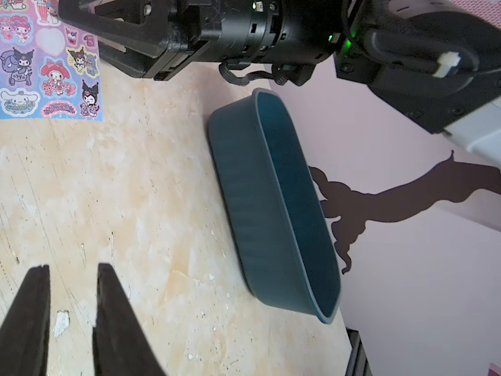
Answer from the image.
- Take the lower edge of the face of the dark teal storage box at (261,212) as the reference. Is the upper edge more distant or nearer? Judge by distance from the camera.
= Nearer
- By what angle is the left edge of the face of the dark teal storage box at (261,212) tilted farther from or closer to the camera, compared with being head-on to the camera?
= 26° farther
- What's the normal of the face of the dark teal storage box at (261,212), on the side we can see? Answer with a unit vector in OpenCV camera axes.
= [-0.44, 0.16, -0.88]
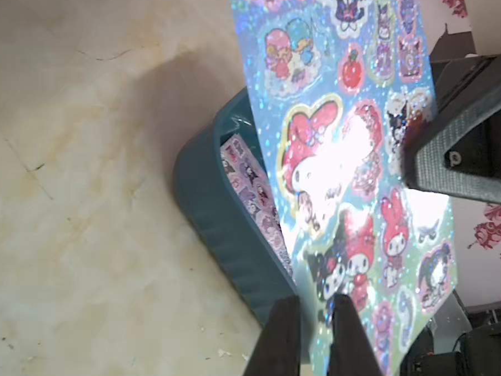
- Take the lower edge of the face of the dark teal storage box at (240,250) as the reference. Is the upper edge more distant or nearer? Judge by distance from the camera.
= Nearer
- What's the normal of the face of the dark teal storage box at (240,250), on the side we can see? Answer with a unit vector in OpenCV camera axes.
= [-0.53, 0.59, -0.61]
